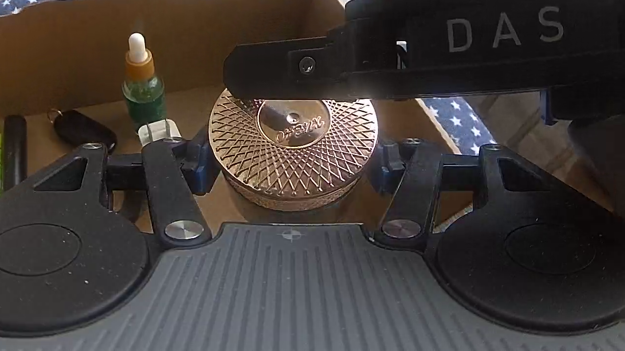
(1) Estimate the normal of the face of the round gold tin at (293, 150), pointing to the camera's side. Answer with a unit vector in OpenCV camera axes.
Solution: x=0.05, y=-0.42, z=-0.90
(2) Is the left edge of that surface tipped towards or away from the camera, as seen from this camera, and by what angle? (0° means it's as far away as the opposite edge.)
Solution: 1° towards.
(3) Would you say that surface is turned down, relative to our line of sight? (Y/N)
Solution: N
